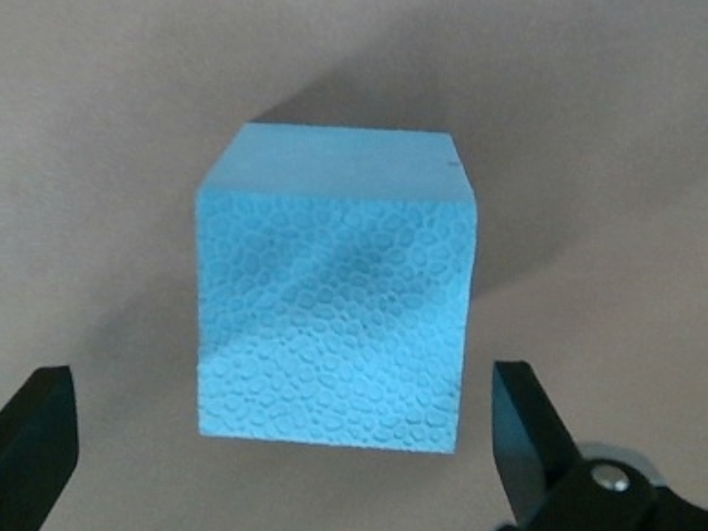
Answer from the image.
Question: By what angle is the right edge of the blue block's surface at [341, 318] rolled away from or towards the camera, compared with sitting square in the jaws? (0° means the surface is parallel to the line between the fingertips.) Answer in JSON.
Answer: {"direction": "towards", "degrees": 5}

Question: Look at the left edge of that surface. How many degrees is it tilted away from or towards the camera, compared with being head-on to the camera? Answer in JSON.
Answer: {"direction": "away", "degrees": 4}

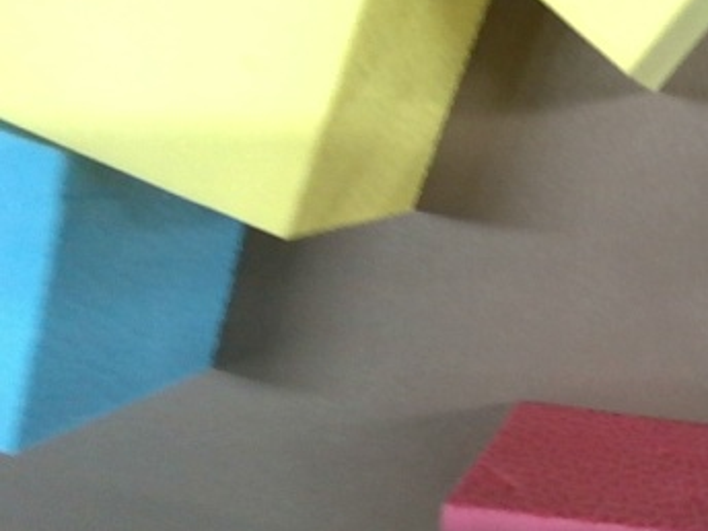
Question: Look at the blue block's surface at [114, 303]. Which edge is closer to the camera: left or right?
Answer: left

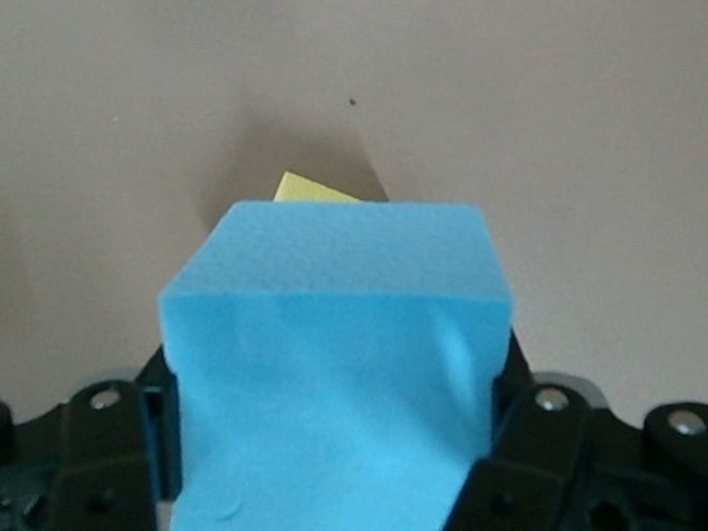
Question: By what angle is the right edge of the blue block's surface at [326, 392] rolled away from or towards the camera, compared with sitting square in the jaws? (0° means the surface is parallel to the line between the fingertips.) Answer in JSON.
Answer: {"direction": "away", "degrees": 1}

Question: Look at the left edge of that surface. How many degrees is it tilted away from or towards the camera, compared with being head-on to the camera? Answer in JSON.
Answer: {"direction": "away", "degrees": 5}

